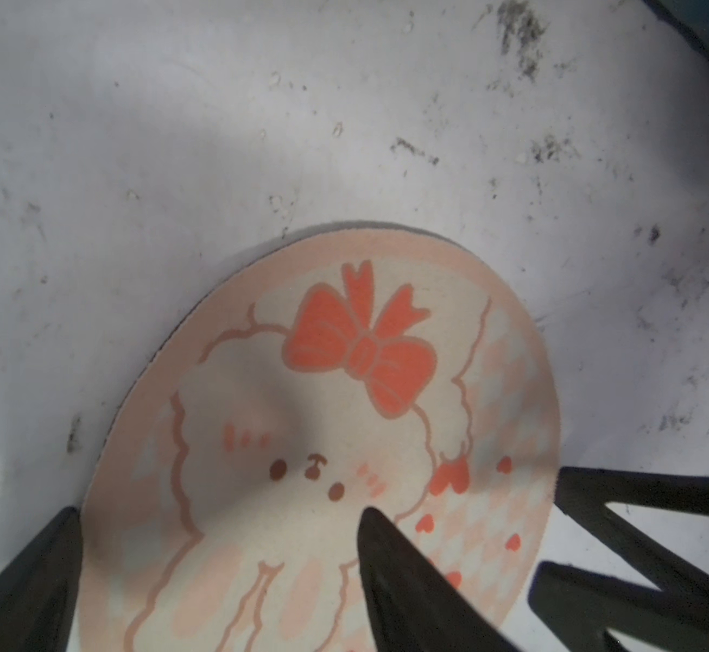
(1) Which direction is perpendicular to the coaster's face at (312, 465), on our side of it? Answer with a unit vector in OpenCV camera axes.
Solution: (0.58, 0.16, -0.80)
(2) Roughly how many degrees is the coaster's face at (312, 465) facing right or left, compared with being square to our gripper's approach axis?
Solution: right by 18 degrees
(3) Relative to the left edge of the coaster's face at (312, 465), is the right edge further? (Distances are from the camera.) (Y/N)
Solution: Y
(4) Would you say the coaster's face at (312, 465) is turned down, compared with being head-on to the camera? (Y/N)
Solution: Y
